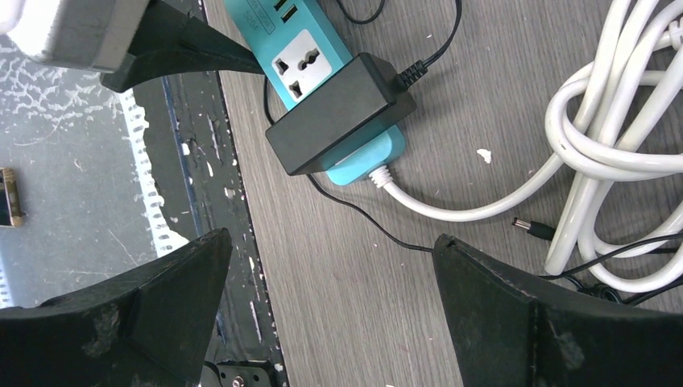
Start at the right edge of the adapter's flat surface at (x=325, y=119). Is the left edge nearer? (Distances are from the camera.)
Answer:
No.
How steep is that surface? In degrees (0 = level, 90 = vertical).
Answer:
1 degree.
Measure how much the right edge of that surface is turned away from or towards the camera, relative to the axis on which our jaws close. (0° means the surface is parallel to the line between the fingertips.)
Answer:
Towards the camera by 26 degrees.
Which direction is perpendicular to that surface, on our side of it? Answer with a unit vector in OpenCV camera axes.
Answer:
x=-0.42, y=0.13, z=-0.90
